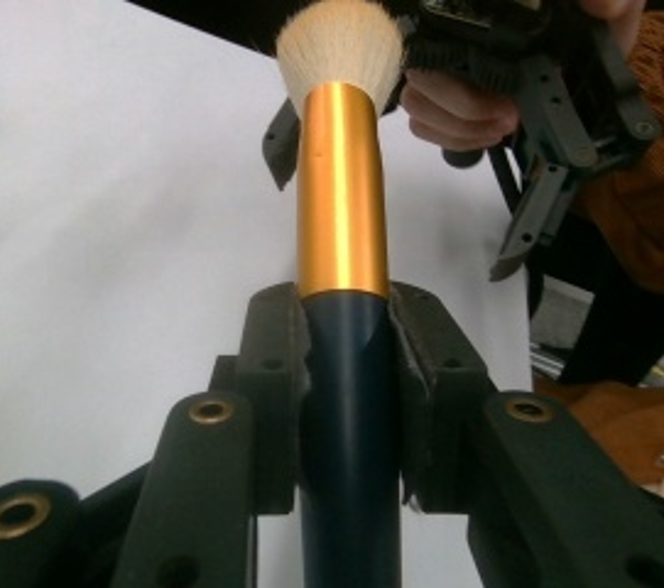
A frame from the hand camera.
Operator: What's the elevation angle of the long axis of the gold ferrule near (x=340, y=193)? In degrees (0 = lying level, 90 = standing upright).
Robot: 26°.
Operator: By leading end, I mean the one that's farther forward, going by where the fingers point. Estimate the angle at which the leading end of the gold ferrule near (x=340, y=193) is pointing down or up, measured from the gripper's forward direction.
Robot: Up by 52°.
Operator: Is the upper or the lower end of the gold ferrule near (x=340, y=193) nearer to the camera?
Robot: The lower end.
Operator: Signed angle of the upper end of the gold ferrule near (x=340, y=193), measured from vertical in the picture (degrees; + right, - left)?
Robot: 0
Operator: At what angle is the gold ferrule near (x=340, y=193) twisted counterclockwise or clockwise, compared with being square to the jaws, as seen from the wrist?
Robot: Clockwise by 3°.
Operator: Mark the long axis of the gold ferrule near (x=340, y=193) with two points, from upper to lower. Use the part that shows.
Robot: (x=341, y=83) and (x=339, y=296)
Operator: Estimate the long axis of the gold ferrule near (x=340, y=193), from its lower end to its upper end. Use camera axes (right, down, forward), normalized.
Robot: x=0.01, y=-0.93, z=0.36
